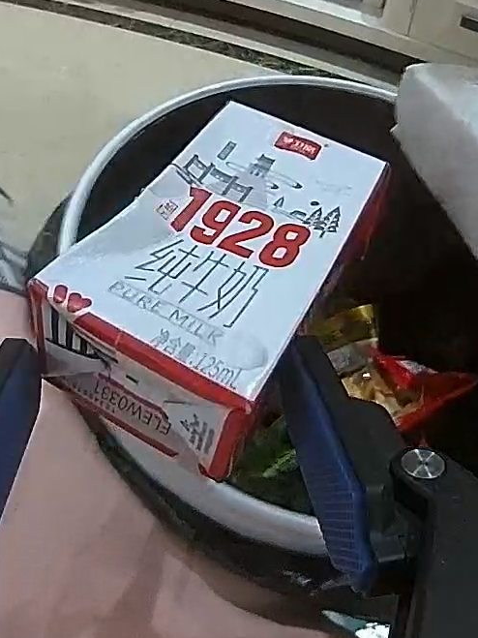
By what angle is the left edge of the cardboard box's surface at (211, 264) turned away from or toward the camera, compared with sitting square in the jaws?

Toward by 1°

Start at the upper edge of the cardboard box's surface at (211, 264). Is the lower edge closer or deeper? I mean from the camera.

Closer

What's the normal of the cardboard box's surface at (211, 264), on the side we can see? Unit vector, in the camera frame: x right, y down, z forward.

(0.14, -0.57, -0.81)

